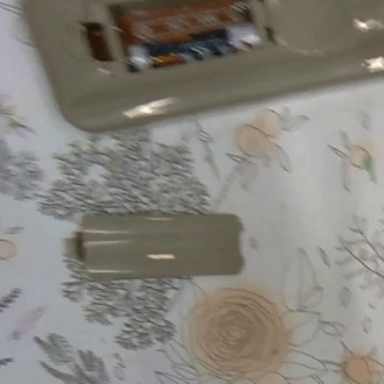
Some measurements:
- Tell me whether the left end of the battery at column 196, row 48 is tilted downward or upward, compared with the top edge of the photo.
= Down
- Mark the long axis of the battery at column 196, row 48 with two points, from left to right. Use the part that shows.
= column 129, row 63 and column 259, row 34
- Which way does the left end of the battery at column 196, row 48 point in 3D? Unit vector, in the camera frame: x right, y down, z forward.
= (-0.94, 0.28, 0.19)
